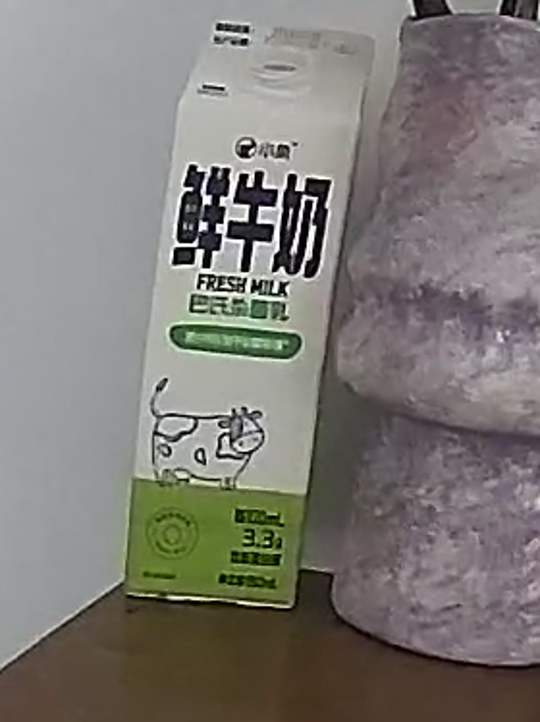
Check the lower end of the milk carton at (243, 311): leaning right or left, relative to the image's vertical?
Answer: left
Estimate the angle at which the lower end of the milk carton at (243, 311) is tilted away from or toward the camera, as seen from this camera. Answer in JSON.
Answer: {"direction": "away", "degrees": 6}
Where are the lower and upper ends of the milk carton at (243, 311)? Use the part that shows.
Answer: (210, 599) and (292, 27)
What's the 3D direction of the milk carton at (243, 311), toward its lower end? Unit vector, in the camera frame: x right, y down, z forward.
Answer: (-0.12, 0.98, 0.13)
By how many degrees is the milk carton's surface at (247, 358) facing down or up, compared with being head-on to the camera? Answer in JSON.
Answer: {"direction": "down", "degrees": 7}
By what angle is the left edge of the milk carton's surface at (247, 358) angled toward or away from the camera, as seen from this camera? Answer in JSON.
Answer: {"direction": "away", "degrees": 5}
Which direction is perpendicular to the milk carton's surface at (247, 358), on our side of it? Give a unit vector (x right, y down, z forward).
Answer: (-0.06, 0.12, -0.99)
